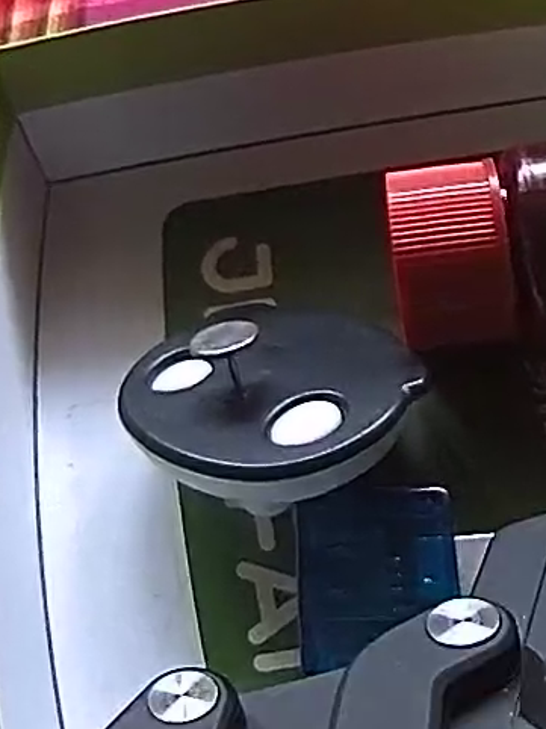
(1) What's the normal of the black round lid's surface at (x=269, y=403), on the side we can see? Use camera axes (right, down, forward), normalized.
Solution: [-0.21, -0.79, -0.58]
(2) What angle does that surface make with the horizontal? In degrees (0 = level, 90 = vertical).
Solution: 25°
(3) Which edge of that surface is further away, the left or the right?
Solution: left
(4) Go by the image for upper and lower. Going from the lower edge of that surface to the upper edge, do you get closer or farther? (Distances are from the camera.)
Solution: farther
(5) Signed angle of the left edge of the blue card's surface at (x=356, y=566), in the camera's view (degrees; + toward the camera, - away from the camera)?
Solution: -1
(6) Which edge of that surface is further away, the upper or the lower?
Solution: upper
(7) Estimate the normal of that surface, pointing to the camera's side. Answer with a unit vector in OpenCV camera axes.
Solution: [-0.07, -0.43, -0.90]
